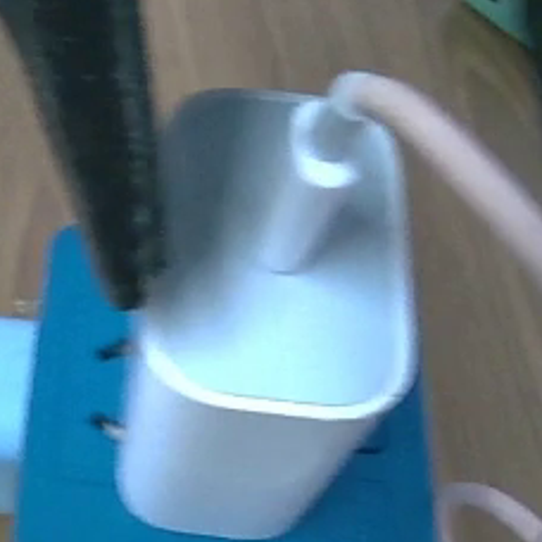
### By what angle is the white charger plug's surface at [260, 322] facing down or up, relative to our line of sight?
30 degrees up

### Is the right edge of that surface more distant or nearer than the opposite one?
more distant

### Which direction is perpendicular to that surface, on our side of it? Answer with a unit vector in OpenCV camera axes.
[0.22, -0.53, -0.82]

